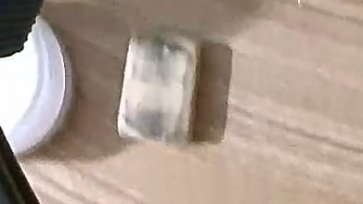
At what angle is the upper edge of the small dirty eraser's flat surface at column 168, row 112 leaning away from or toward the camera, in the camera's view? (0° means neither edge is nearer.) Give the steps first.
Normal (right, down, forward): (-0.09, -0.16, -0.98)
Result: 8 degrees away from the camera.
